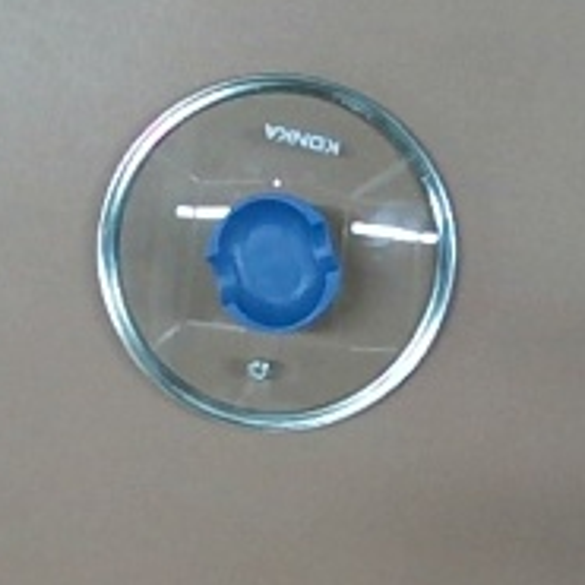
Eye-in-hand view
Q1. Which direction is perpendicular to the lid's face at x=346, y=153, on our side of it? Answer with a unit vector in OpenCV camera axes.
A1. (-0.02, 0.11, -0.99)

